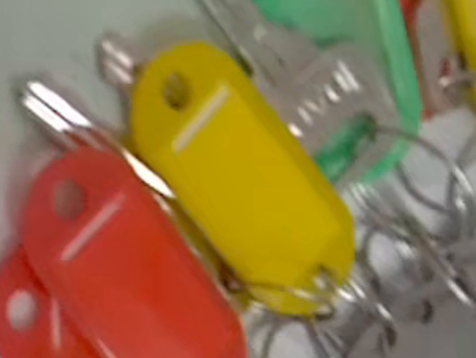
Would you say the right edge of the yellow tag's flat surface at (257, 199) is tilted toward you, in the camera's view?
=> no
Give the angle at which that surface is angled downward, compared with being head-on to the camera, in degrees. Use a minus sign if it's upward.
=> 0
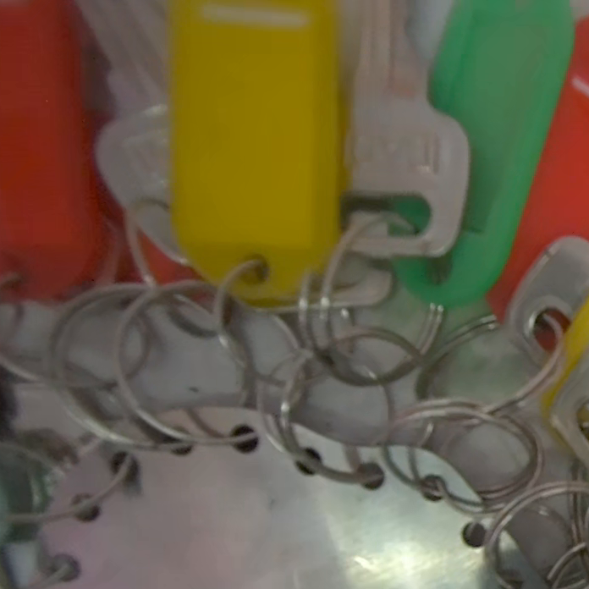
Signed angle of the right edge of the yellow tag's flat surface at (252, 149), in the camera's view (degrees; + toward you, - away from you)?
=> 30
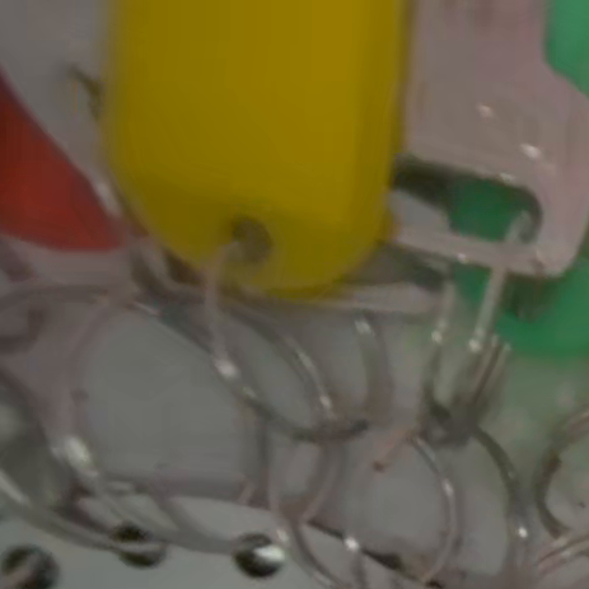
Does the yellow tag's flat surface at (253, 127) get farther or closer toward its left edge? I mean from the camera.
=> farther
